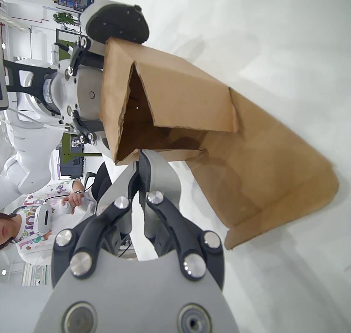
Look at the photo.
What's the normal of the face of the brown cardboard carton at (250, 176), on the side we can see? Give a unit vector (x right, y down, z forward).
(-0.81, 0.07, -0.58)
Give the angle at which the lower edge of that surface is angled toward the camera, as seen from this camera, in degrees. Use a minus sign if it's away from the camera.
-7
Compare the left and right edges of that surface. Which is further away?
the left edge
